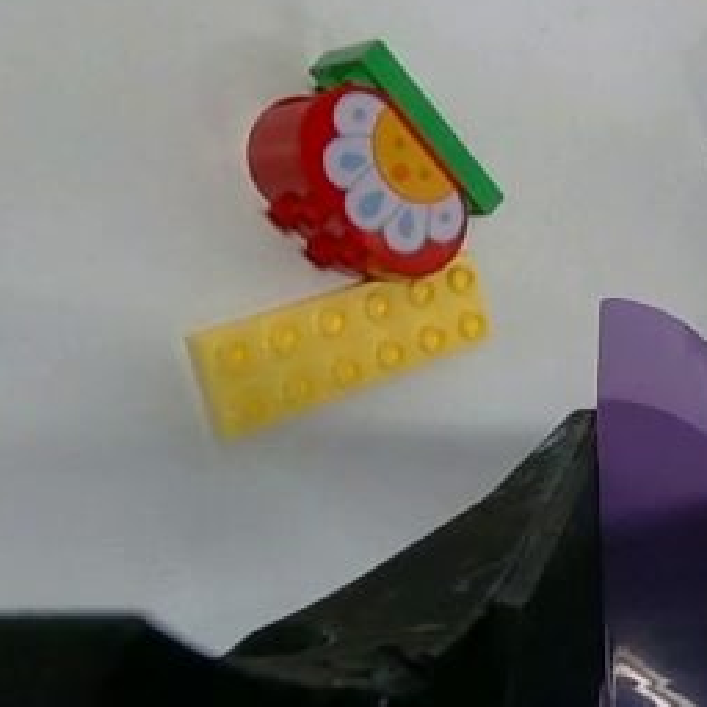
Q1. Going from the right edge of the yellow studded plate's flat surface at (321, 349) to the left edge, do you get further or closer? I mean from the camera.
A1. Closer

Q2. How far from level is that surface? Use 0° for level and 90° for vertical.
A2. 0°

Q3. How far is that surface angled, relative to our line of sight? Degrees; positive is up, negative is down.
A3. -3

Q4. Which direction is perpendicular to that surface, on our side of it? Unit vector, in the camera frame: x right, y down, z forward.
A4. x=0.48, y=0.05, z=-0.87

